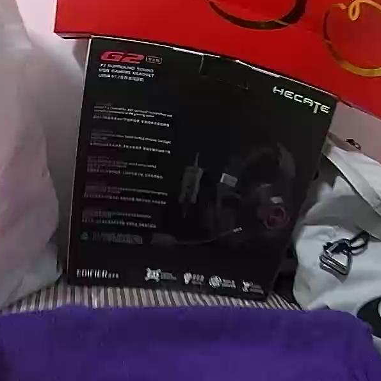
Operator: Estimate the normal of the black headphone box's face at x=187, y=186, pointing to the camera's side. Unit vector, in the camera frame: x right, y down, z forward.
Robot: (0.22, 0.31, -0.93)
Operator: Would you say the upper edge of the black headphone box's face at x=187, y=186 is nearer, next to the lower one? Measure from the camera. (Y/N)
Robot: Y
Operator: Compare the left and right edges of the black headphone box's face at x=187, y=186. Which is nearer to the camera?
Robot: left
